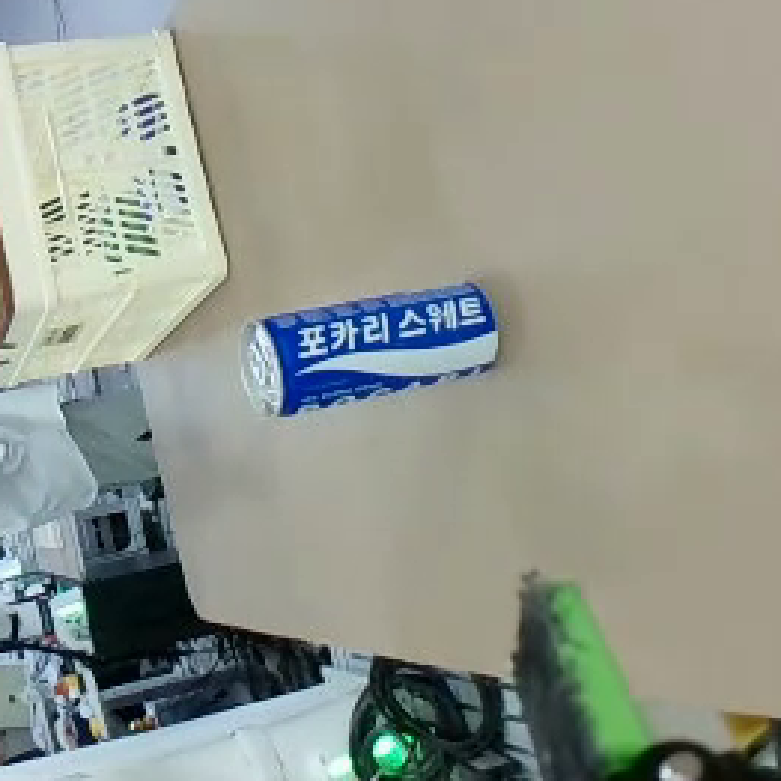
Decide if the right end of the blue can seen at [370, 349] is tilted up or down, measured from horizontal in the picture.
Up.
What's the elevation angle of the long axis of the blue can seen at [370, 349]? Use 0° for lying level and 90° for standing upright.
82 degrees.
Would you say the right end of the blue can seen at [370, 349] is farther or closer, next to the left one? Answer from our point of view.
Farther.
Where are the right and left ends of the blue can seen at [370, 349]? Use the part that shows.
[498, 326] and [243, 371]
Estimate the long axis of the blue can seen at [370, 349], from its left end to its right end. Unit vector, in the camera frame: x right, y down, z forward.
[0.93, -0.17, 0.34]
